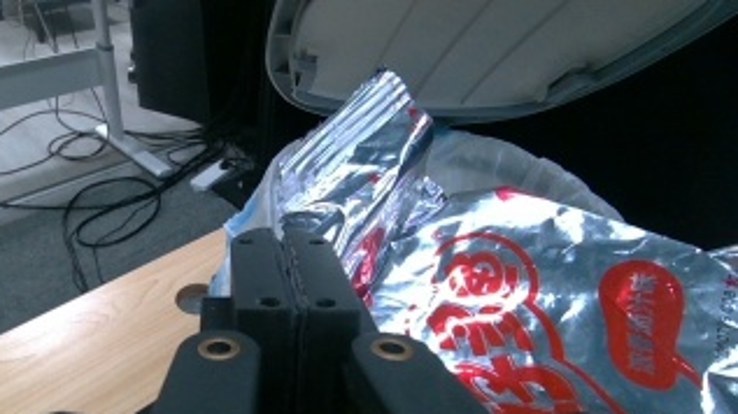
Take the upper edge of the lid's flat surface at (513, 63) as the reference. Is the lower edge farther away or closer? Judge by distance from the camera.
Farther away
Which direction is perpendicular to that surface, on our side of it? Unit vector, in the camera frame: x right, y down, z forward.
x=-0.03, y=0.96, z=-0.27
